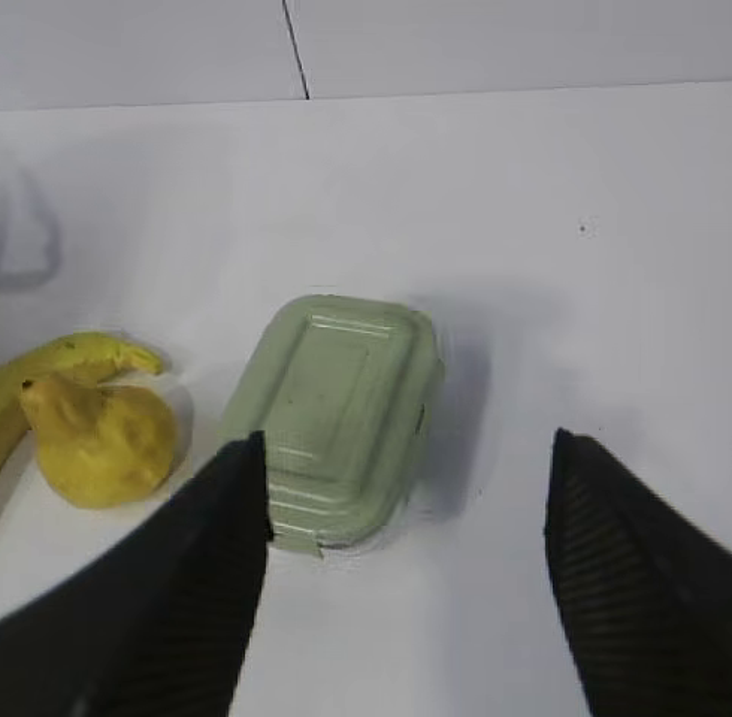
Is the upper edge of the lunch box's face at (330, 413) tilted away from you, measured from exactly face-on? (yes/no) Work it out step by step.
Normal (right, down, forward): [-0.15, -0.58, -0.80]
Result: Yes.
